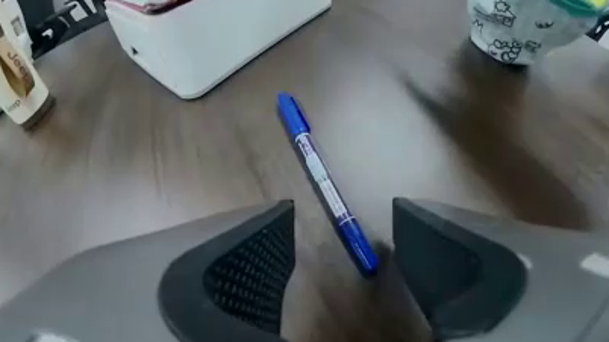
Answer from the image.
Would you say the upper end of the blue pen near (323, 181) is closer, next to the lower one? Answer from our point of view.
no

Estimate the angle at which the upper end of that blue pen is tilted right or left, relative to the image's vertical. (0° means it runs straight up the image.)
left by 27°

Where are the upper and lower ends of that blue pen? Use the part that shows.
(280, 92) and (373, 273)

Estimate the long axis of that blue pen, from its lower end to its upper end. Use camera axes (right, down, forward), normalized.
x=-0.37, y=-0.81, z=0.45

